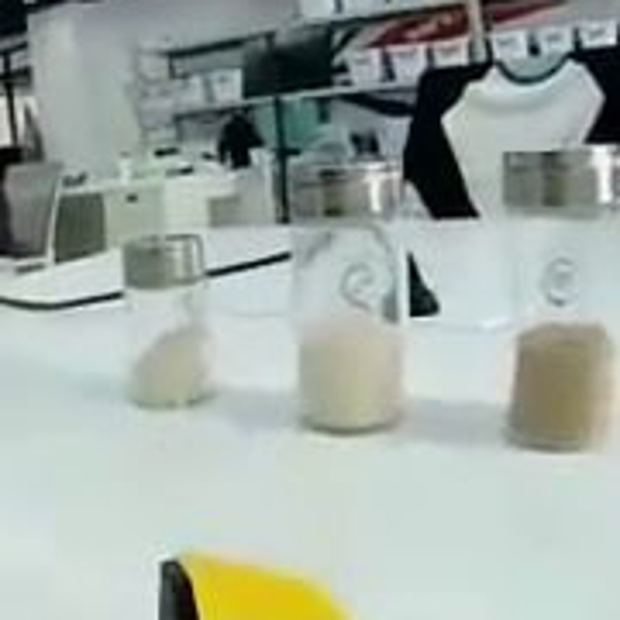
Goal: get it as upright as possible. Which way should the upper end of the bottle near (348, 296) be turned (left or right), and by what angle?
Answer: turn it right by 1 degree
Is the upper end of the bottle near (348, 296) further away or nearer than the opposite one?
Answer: nearer
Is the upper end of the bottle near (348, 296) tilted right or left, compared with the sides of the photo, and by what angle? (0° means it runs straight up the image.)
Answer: left by 4 degrees
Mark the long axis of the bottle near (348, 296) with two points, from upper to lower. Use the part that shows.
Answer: (336, 161) and (354, 431)
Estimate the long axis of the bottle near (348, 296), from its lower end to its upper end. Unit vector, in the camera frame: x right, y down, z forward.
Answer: (-0.08, -0.97, -0.23)
